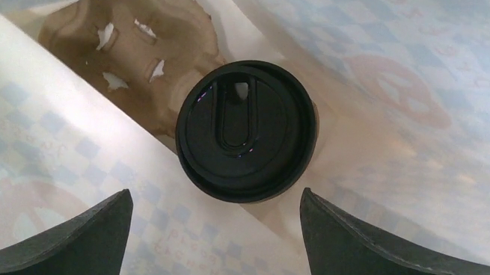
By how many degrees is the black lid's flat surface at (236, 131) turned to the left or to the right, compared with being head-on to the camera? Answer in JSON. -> {"direction": "left", "degrees": 13}
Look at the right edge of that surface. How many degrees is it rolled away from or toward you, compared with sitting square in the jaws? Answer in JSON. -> {"direction": "toward", "degrees": 16}
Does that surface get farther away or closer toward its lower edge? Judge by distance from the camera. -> closer
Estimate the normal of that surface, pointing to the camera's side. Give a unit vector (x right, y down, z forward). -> x=-0.19, y=-0.17, z=-0.97
